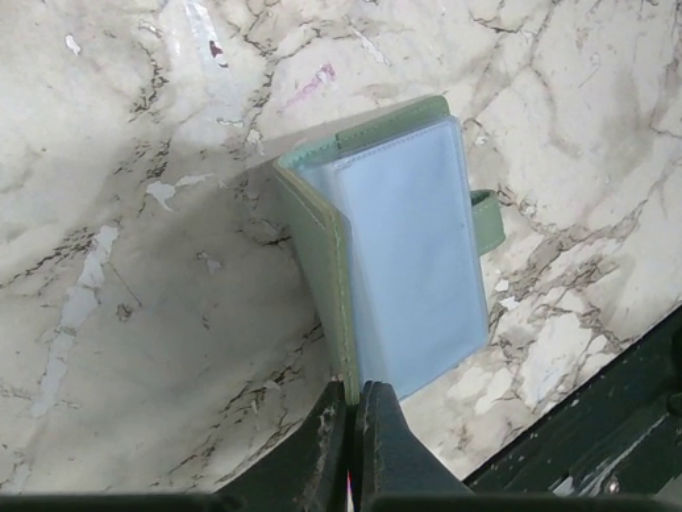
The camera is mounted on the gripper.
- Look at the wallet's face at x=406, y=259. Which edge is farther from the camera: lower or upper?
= lower
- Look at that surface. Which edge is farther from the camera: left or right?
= right
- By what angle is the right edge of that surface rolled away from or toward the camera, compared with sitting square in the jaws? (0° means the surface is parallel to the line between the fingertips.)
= 35° away
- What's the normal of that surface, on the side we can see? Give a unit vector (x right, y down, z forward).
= [0.51, 0.16, -0.85]
